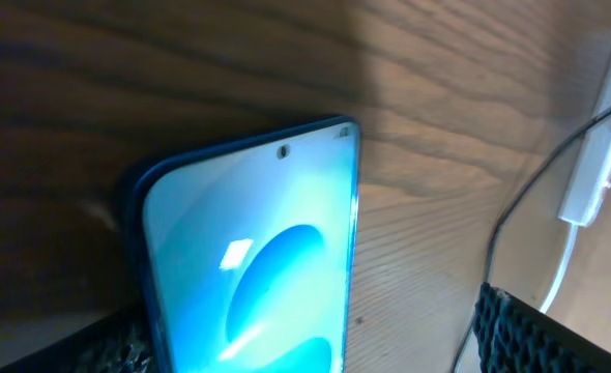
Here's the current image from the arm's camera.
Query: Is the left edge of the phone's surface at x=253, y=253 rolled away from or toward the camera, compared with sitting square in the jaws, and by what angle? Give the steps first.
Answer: Normal (right, down, forward): [0.67, 0.24, -0.70]
Line between the fingertips: [1.00, 0.01, -0.08]
Result: Toward by 47°
